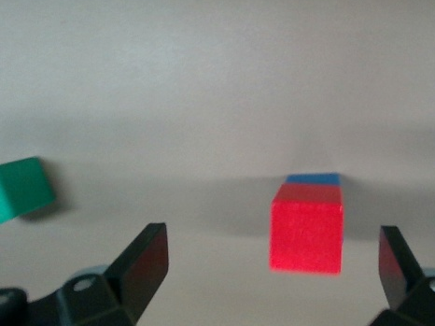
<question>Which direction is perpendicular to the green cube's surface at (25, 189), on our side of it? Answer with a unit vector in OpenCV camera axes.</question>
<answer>(0.85, -0.33, -0.41)</answer>
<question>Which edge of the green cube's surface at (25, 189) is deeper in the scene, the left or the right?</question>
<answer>Right</answer>
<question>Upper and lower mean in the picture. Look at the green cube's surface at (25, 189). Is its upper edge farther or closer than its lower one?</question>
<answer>Farther</answer>
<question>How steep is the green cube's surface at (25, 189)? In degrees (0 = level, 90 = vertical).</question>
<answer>86°</answer>
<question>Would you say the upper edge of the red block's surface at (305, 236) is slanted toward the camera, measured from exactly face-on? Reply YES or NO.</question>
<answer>YES</answer>
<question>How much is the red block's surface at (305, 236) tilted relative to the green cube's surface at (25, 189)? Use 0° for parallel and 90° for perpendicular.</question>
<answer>86°</answer>
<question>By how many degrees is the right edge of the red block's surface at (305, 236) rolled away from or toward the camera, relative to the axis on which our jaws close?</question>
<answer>Toward by 5°</answer>
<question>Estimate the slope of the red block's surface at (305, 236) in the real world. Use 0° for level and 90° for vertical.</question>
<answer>3°</answer>
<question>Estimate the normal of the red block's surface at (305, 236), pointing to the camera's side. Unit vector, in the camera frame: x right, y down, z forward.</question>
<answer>(-0.30, 0.14, -0.94)</answer>
